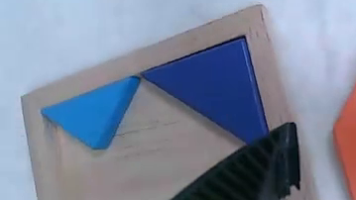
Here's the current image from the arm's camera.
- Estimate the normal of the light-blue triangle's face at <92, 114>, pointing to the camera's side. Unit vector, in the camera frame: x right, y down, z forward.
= x=-0.54, y=-0.03, z=-0.84
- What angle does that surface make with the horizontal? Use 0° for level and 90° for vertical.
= 2°
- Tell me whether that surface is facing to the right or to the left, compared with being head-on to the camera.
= To the left
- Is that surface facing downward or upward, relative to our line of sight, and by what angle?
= 1° upward
